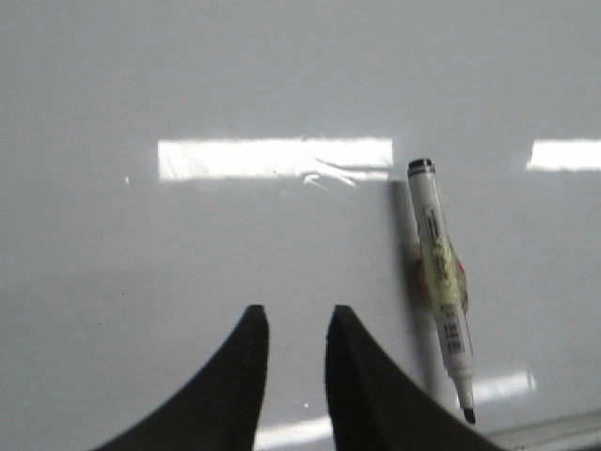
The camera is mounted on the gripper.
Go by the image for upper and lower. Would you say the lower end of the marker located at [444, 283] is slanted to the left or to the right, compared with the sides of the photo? to the right
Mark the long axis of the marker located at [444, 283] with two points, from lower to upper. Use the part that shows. [471, 423] and [419, 159]
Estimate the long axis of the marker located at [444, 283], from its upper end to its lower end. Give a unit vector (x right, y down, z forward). x=0.16, y=0.98, z=-0.07
